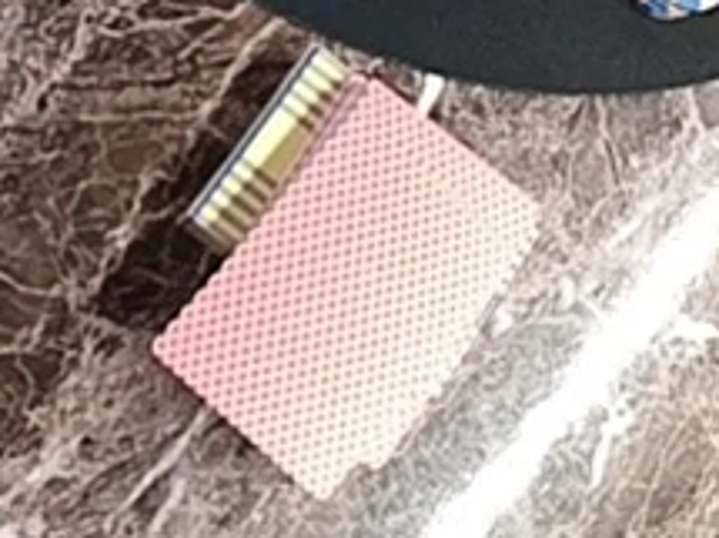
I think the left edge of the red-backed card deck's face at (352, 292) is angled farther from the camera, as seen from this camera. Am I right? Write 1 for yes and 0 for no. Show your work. Normal (right, down, forward): x=0.32, y=-0.11, z=-0.94
Result: 0
